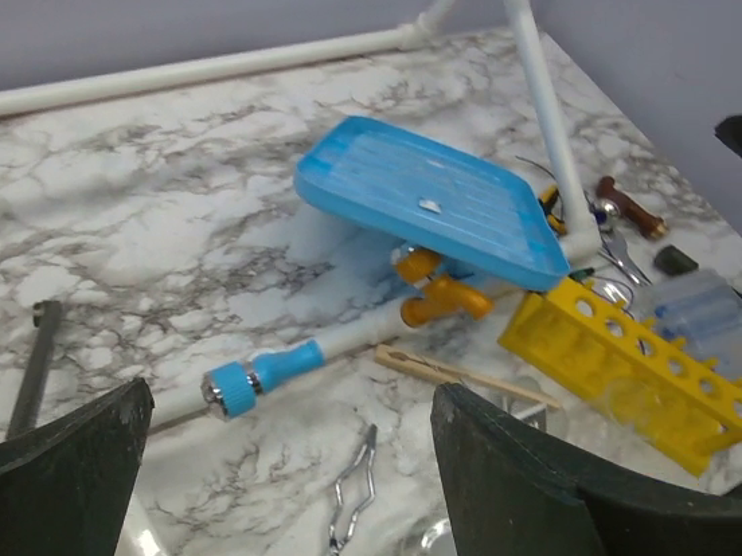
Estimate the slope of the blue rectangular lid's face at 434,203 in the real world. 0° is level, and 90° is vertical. 28 degrees
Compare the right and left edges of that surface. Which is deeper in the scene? right
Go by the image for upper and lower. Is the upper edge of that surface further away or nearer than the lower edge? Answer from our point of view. further away
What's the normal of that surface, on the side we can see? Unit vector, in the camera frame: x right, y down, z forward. x=0.36, y=-0.83, z=-0.42
